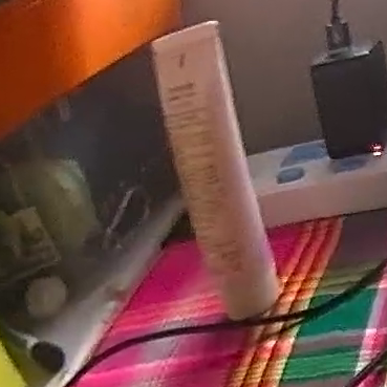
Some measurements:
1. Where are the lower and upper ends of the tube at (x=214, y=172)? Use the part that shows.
(x=253, y=317) and (x=190, y=26)
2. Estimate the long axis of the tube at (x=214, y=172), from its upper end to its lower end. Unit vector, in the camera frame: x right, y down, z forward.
(0.30, 0.92, 0.26)
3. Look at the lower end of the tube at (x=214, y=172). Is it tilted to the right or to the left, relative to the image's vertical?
Right
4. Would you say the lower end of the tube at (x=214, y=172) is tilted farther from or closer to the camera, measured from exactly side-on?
Farther
